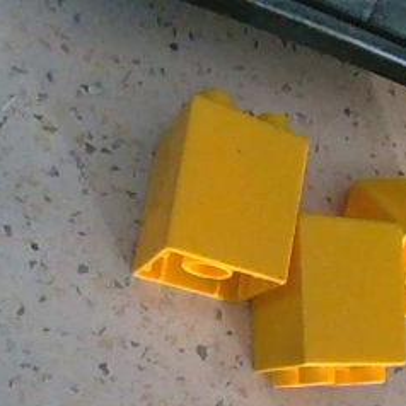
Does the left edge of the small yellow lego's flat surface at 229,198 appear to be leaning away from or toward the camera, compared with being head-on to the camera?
Toward the camera

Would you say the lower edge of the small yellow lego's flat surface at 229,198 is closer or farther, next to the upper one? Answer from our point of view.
Closer

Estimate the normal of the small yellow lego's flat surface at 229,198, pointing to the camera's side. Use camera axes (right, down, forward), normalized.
x=0.32, y=-0.29, z=-0.90

